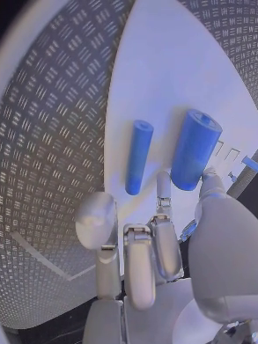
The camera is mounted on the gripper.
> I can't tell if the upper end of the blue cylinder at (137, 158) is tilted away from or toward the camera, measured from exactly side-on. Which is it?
Toward the camera.
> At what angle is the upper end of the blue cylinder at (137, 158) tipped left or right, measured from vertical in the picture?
Right by 11°.
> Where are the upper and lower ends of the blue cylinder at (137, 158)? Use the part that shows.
(145, 121) and (131, 194)
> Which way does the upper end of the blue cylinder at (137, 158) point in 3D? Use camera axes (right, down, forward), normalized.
(0.13, -0.77, -0.63)
